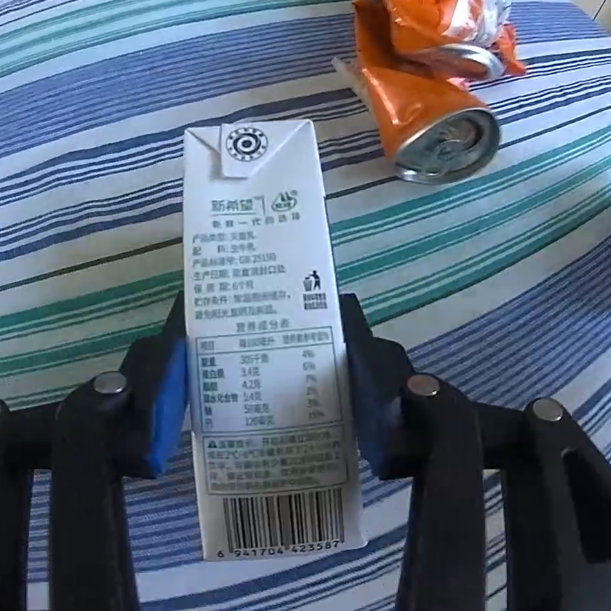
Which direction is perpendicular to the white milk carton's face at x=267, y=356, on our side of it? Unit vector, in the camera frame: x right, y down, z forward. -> [0.10, -0.24, -0.97]
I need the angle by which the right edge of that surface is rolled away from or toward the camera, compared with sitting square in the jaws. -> 0 deg
